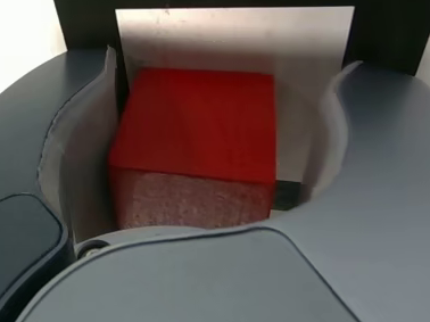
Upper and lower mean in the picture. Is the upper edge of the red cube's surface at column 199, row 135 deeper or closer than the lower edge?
deeper
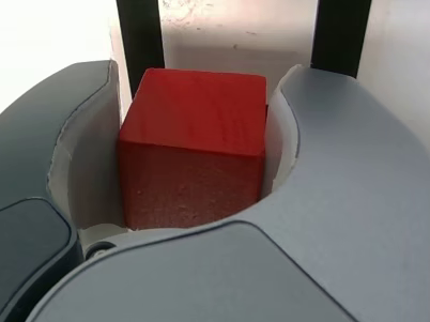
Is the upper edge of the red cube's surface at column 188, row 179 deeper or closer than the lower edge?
closer
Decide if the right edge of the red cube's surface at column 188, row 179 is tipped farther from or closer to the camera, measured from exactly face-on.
closer
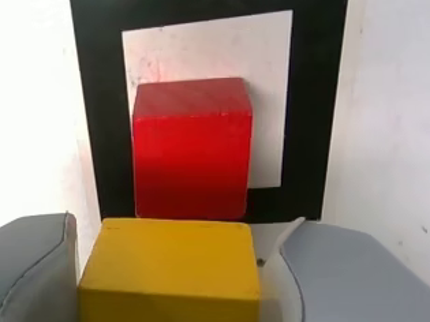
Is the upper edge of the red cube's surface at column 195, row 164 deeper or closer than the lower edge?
closer
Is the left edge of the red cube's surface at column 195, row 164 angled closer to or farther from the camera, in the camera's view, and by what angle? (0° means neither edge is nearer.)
closer by 2°
